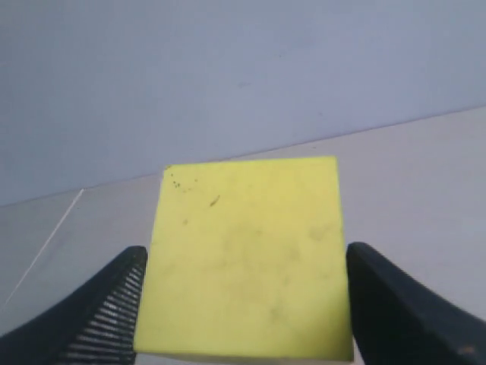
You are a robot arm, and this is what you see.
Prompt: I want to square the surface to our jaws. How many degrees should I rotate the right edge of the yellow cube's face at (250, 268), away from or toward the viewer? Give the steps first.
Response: Normal (right, down, forward): x=-0.19, y=-0.50, z=-0.85
Line between the fingertips: x=1.00, y=0.02, z=0.02
Result: Turn it 13 deg away from the viewer

